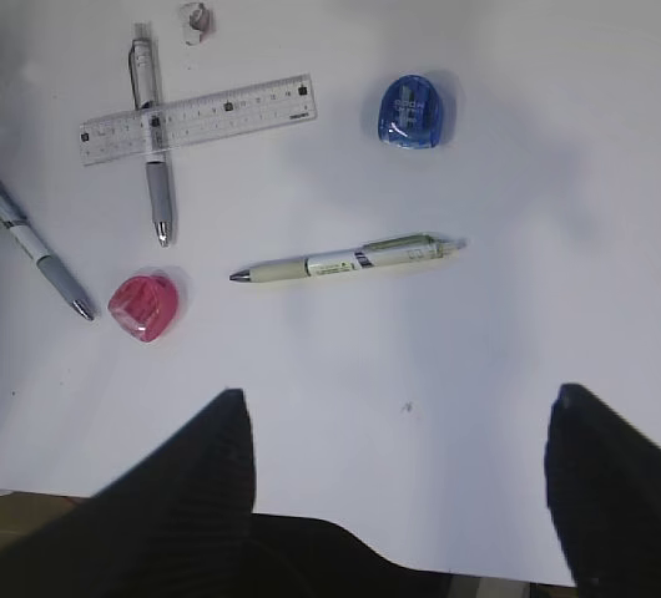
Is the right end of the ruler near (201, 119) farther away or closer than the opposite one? Closer.
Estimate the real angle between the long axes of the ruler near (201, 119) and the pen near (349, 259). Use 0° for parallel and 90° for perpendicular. 2 deg.
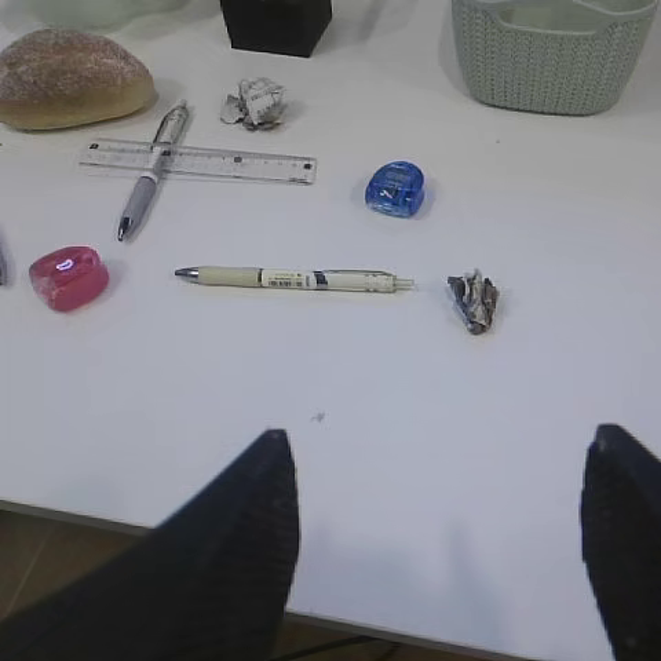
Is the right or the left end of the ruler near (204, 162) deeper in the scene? Left.
